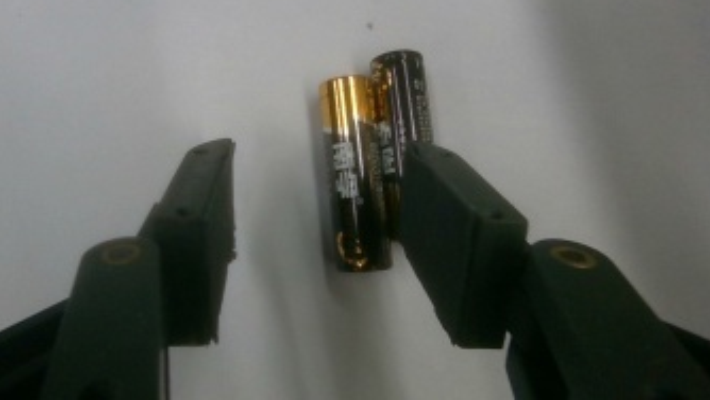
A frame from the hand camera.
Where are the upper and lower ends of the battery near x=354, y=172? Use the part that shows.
x=345, y=76 and x=364, y=271
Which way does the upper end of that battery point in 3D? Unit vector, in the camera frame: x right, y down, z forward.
(-0.09, -1.00, -0.04)
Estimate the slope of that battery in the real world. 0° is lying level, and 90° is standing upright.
4 degrees
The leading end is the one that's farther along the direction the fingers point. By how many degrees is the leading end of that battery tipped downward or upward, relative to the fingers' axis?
up by 67 degrees
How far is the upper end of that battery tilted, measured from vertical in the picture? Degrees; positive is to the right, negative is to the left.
-6
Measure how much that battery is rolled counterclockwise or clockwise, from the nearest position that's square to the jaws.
CCW by 5 degrees
